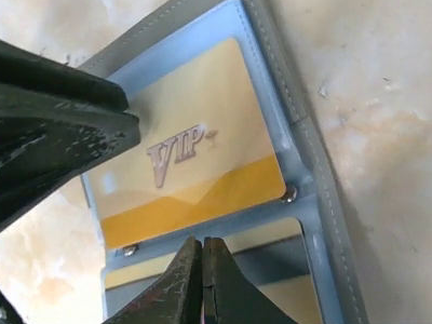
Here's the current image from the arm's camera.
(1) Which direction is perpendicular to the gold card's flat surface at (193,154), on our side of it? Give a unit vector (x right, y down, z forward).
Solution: x=-0.53, y=-0.01, z=-0.85
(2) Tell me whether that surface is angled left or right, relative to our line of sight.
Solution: Left
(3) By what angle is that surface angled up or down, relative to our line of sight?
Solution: Up by 1 degree
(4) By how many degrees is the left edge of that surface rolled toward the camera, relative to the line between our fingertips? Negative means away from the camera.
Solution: -32
